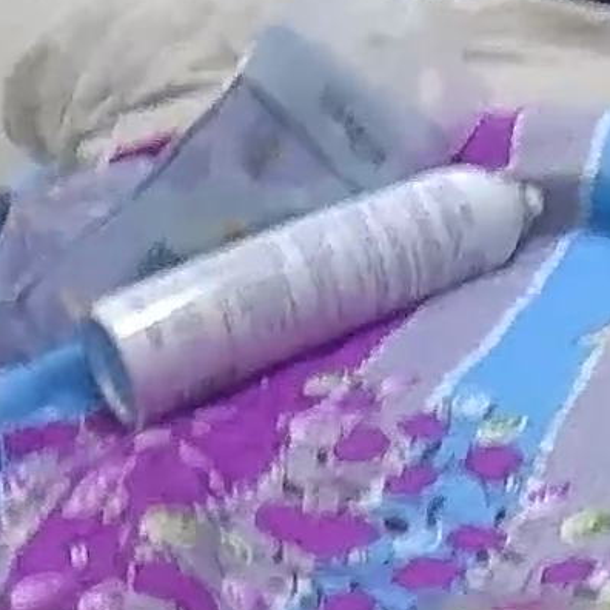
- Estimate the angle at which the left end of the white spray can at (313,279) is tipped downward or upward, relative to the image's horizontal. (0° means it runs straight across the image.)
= Down by 24°
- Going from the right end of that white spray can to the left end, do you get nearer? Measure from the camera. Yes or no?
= Yes
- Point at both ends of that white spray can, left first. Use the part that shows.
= (97,387) and (537,189)
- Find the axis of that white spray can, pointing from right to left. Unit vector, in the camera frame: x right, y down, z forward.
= [-0.82, 0.38, -0.43]
